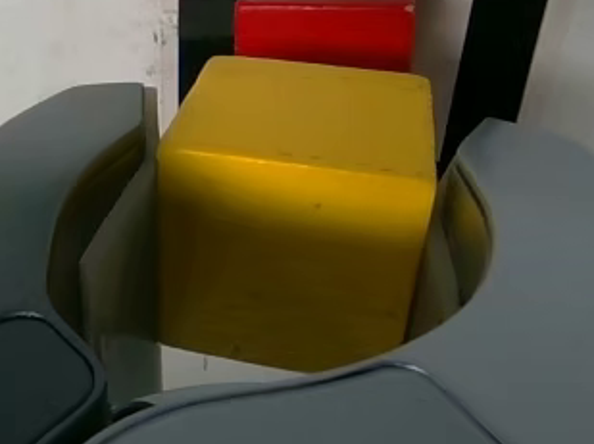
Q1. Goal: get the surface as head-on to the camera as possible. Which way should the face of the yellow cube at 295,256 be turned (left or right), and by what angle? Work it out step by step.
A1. Normal (right, down, forward): (-0.13, 0.48, -0.86)
Result: turn it 9° right

